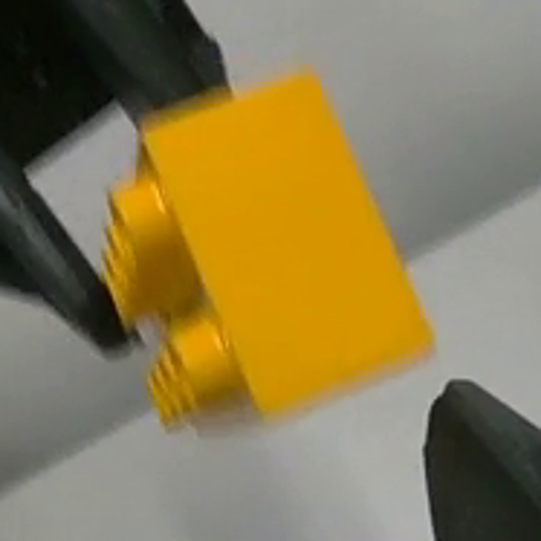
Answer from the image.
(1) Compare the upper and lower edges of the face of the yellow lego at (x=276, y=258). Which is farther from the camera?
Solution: Upper
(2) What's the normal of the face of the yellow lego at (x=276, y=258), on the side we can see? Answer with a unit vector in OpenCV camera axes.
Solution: x=0.03, y=-0.26, z=-0.97
